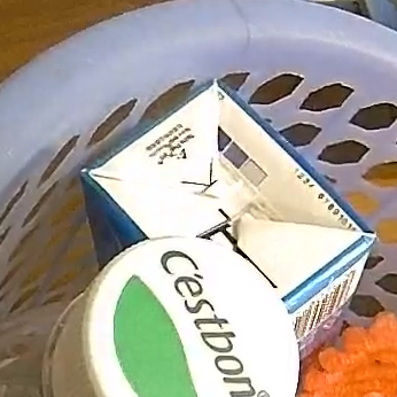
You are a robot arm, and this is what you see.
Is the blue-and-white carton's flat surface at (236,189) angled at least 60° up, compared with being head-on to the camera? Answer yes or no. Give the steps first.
Normal (right, down, forward): [0.26, -0.54, -0.80]
Result: no
